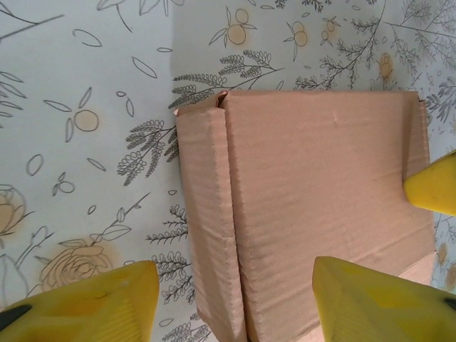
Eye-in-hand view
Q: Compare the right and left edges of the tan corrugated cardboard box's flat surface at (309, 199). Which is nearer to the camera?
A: Left.
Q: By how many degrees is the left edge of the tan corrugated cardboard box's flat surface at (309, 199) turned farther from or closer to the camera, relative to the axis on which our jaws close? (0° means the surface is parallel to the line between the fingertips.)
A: 32 degrees closer.
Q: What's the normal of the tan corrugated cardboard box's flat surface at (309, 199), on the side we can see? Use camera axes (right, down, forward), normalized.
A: (0.52, -0.01, -0.86)
